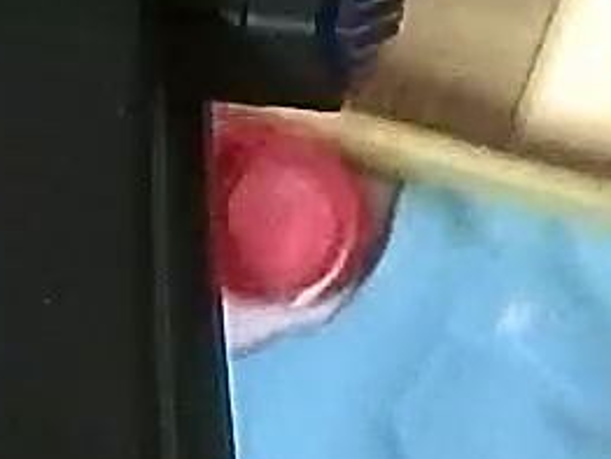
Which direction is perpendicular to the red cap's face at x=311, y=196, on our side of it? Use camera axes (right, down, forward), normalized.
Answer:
(-0.44, 0.14, -0.89)
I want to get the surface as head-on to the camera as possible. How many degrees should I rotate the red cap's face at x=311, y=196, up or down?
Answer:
turn it up by 8 degrees
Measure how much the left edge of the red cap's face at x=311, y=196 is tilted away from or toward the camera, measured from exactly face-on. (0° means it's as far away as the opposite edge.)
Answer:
away by 26 degrees
